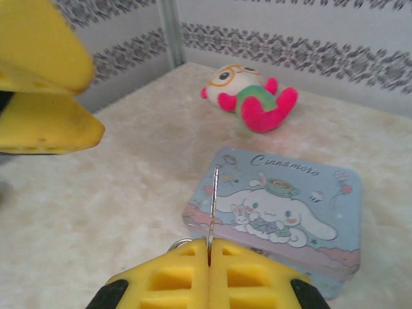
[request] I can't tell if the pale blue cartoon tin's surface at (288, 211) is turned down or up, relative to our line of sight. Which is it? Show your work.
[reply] Normal (right, down, forward): x=-0.13, y=-0.73, z=-0.67
Result: Up
